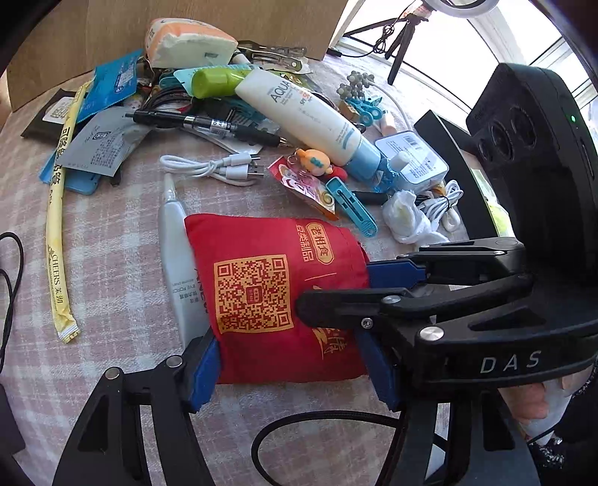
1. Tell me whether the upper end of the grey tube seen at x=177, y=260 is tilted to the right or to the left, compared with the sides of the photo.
left
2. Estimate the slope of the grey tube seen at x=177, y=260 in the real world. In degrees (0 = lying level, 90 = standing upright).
1 degree
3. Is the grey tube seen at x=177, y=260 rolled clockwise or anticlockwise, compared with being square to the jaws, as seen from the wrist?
anticlockwise
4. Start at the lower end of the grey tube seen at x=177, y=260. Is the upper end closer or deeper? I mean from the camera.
deeper
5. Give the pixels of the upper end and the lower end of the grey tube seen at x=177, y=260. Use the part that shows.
x=167, y=173 and x=198, y=344
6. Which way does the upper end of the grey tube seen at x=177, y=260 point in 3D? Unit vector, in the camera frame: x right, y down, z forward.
x=-0.31, y=-0.92, z=0.24
